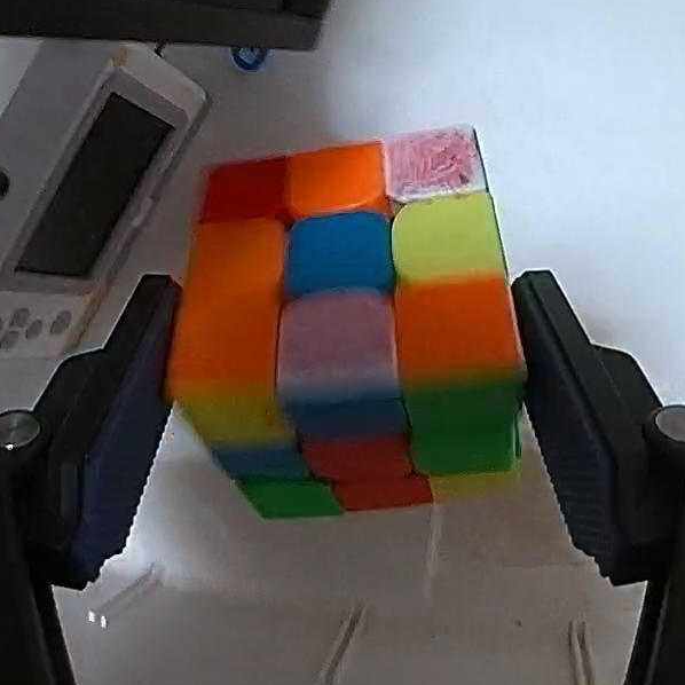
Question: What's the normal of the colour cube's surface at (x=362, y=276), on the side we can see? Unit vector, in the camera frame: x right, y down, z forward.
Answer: [-0.19, -0.51, -0.84]

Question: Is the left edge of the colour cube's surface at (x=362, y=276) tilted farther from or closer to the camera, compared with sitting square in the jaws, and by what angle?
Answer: 11 degrees farther from the camera

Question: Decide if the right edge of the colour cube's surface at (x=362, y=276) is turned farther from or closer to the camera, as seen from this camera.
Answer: closer to the camera

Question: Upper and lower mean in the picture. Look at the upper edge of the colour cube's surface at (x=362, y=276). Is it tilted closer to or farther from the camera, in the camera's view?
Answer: farther from the camera

